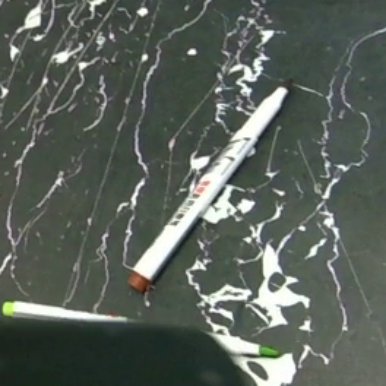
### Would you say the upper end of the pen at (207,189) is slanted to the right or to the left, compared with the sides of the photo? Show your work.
Ends: upper (288,81); lower (133,288)
Result: to the right

